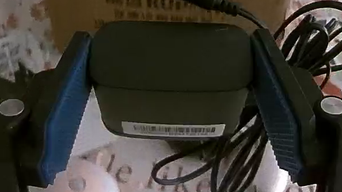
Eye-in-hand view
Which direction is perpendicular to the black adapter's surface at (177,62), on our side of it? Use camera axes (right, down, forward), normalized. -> [0.02, -0.33, -0.94]
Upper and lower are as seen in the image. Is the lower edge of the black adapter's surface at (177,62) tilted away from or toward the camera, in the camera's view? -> Toward.
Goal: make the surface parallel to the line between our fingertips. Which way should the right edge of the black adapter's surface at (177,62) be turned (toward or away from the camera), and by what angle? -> Turn it toward the camera by 1°.
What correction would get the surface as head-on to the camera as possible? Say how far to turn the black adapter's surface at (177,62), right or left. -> Turn it left by 2°.
